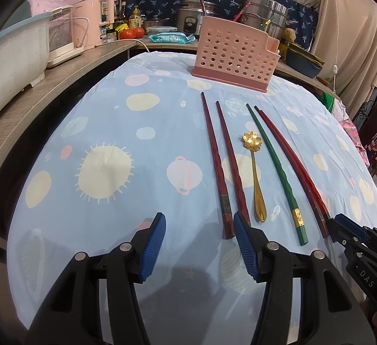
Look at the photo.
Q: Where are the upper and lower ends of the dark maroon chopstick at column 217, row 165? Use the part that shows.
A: column 202, row 92 and column 230, row 238
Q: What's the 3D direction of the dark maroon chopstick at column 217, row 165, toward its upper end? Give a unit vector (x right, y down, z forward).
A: x=-0.04, y=-0.81, z=0.59
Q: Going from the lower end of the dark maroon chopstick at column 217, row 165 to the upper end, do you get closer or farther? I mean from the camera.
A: farther
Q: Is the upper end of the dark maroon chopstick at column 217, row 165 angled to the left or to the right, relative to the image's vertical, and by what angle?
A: left by 11 deg
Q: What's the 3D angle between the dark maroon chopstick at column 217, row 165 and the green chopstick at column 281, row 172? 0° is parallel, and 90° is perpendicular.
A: 0 deg
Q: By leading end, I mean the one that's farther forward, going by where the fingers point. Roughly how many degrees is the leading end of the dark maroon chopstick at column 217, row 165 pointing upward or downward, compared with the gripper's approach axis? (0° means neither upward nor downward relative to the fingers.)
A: up by 39 deg
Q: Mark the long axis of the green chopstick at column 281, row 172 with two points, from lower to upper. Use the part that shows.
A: column 304, row 244 and column 246, row 104
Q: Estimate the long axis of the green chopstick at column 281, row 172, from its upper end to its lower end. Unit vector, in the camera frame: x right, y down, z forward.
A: x=0.04, y=0.81, z=-0.59
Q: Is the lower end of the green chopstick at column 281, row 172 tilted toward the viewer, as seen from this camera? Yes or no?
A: yes
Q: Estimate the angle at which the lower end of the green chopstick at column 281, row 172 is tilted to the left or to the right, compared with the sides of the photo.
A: right by 22 deg
